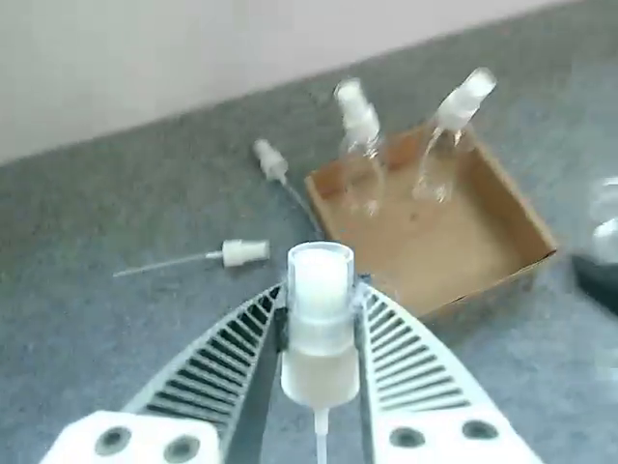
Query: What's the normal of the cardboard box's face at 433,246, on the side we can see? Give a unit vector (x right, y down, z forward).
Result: (-0.10, -0.43, -0.90)
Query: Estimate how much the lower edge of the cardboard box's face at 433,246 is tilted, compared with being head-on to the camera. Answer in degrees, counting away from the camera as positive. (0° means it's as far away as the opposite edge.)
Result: -24
